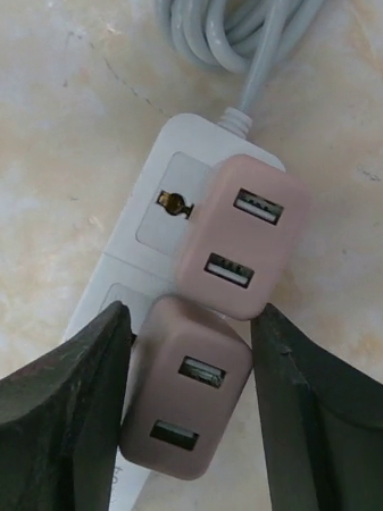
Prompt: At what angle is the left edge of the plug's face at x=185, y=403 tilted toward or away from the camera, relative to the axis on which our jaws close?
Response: Toward by 3 degrees

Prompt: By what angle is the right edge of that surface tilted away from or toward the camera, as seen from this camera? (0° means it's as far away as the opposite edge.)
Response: Away by 2 degrees

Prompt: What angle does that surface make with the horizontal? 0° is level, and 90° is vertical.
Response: 8 degrees

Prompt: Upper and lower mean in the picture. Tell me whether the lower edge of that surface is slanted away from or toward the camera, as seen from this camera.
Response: Away

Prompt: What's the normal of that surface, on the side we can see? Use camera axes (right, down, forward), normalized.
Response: (0.03, 0.14, -0.99)

